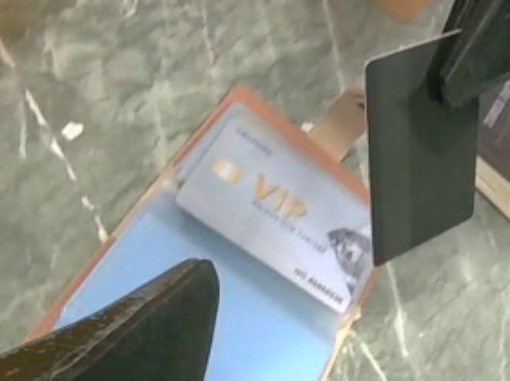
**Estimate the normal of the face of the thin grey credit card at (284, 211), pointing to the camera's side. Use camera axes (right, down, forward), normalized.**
[0.41, -0.41, -0.82]

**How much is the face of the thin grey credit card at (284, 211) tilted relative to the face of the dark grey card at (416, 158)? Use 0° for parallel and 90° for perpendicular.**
46°

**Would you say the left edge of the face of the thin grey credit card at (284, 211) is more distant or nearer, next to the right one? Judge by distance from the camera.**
Nearer

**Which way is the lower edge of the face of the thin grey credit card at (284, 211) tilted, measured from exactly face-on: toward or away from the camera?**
Toward

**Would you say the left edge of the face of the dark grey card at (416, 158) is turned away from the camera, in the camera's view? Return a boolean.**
False

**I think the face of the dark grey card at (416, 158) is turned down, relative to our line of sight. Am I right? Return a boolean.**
True

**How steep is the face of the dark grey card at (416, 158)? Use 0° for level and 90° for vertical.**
45°

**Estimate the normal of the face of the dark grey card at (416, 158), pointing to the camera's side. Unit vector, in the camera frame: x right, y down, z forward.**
[0.53, 0.35, -0.77]

